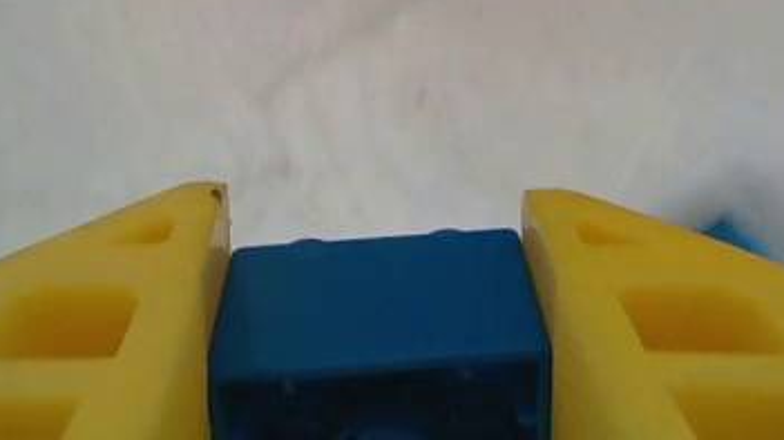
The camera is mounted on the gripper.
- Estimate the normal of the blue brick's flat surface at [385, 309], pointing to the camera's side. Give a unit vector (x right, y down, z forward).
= x=-0.05, y=-0.75, z=-0.66
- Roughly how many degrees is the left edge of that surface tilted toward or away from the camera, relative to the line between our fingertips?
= 3 degrees away
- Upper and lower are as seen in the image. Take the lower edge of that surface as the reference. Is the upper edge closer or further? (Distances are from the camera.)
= further
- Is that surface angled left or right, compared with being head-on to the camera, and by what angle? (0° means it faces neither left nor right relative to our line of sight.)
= 4 degrees left
